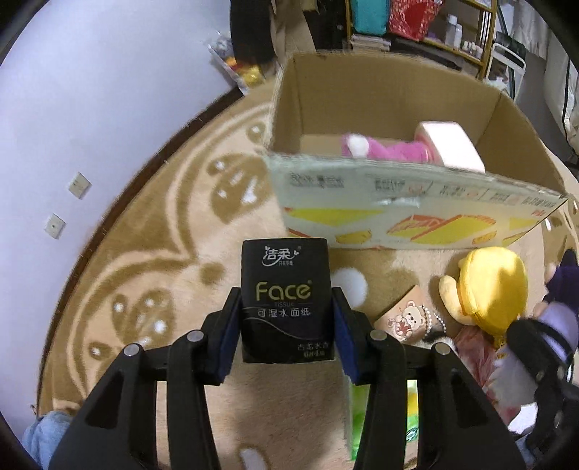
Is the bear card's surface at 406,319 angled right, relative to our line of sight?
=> Yes
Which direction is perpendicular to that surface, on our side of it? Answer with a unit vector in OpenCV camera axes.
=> [0.08, -0.30, -0.95]
